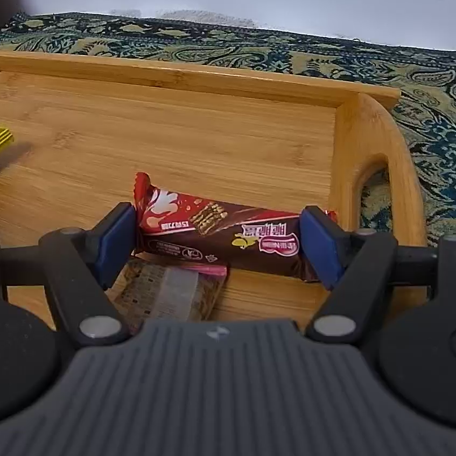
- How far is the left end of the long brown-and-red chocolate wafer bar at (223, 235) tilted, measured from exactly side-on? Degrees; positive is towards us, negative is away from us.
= -1
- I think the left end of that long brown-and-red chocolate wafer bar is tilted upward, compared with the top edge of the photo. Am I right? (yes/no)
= Yes
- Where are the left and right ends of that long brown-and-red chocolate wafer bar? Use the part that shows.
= (125, 211) and (321, 254)
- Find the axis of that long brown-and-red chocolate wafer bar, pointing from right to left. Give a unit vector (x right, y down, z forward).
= x=-0.98, y=-0.22, z=0.02
